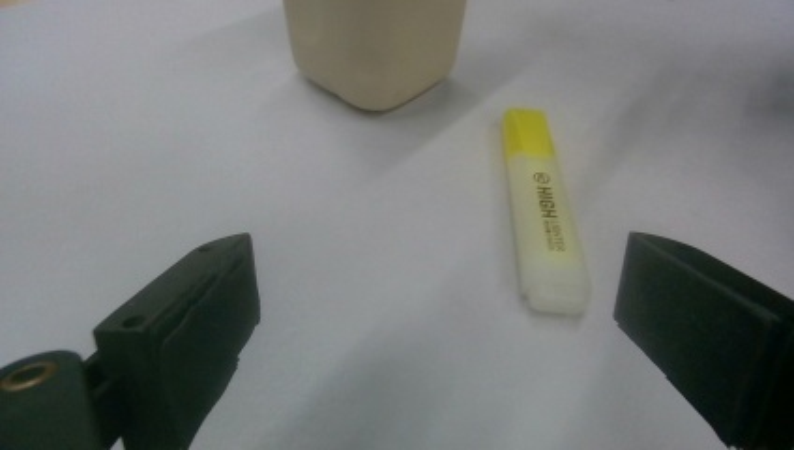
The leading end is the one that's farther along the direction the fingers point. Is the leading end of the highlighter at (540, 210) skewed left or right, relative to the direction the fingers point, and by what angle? 6 degrees right
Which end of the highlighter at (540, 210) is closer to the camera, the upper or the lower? The lower end
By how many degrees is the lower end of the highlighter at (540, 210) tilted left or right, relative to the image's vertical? 11 degrees right
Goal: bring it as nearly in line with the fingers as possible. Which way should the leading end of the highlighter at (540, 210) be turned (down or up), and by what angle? Turn it 32 degrees down
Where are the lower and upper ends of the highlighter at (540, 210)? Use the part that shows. (560, 317) and (519, 106)
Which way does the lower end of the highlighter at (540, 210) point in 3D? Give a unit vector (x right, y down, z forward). x=-0.08, y=0.76, z=-0.64
